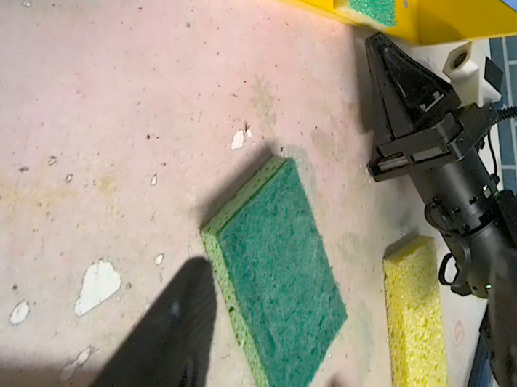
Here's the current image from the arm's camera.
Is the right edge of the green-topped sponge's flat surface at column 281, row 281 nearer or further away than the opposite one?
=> further away
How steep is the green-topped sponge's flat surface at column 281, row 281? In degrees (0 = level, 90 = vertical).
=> 1 degree
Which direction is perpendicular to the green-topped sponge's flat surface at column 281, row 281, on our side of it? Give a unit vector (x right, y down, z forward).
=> x=0.73, y=0.05, z=-0.68
